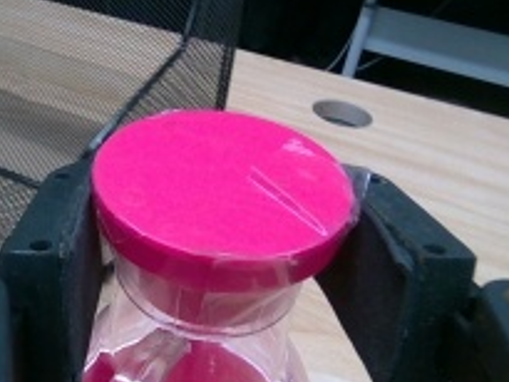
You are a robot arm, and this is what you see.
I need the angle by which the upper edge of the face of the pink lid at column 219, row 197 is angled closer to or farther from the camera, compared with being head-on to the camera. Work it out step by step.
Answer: Normal (right, down, forward): x=0.15, y=-0.78, z=-0.61
Result: Farther by 51 degrees
